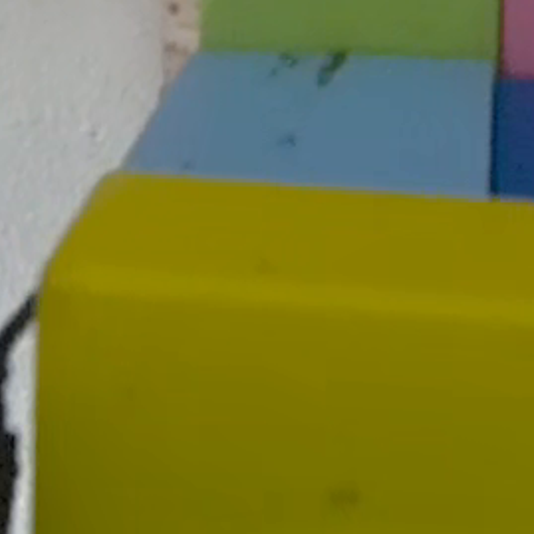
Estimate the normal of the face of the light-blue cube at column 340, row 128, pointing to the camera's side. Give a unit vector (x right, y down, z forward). x=-0.01, y=-0.88, z=-0.48
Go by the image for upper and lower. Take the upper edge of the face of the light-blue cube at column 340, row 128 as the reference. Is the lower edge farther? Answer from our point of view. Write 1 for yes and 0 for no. 0
